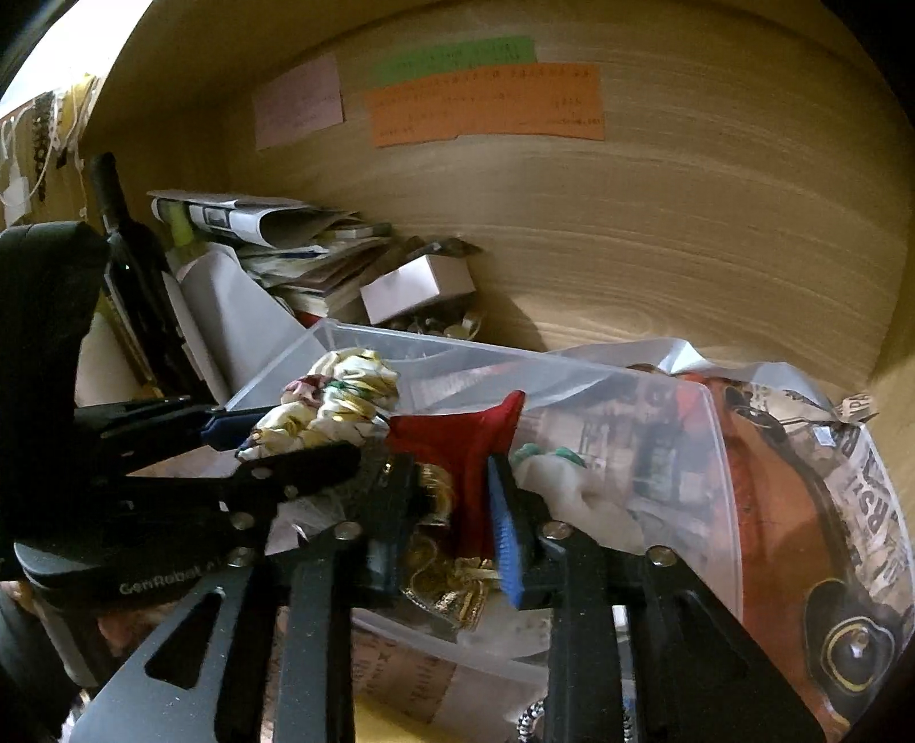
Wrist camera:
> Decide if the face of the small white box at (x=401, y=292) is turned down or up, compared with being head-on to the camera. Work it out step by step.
Normal (right, down, forward): [-0.37, 0.33, -0.86]
Result: down
